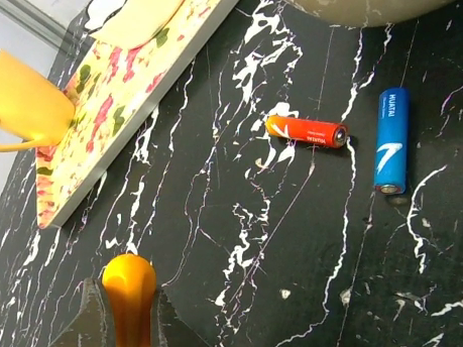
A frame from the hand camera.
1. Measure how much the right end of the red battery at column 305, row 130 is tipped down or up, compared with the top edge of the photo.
10 degrees down
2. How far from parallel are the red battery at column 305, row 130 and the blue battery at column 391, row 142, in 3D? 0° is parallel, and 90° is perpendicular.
63 degrees
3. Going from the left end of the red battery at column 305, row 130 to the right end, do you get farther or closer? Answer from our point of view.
Closer
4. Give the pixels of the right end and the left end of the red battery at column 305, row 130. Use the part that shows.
column 347, row 138 and column 265, row 124
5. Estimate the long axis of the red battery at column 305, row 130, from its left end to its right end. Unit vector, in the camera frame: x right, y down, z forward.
x=0.63, y=0.23, z=-0.74
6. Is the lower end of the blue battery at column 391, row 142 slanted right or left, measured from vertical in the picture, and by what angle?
4 degrees left
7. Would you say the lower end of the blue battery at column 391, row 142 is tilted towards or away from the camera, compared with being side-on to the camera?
Towards
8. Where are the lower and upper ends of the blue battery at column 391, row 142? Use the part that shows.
column 388, row 194 and column 395, row 88
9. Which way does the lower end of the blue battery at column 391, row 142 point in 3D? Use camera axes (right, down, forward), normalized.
x=-0.15, y=0.88, z=-0.46
